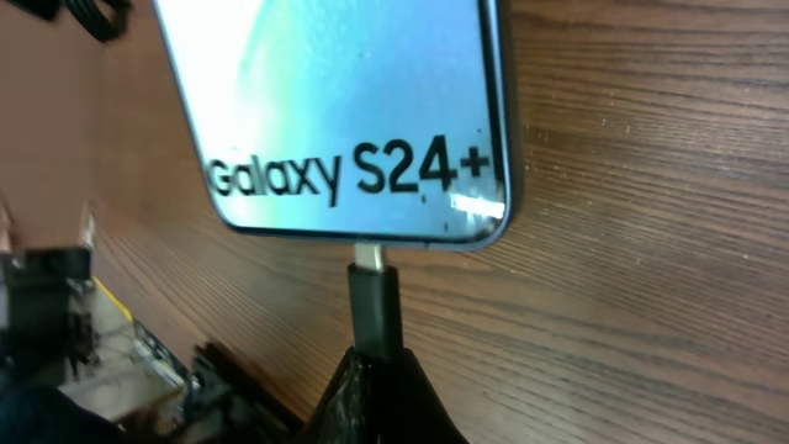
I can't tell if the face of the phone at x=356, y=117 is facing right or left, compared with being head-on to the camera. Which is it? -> left
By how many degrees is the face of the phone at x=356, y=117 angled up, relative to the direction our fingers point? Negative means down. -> 4
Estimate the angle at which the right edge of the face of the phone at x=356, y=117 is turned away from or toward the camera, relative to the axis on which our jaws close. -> toward the camera by 31 deg
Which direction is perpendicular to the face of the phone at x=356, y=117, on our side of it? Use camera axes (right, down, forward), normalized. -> [-0.51, 0.29, -0.81]
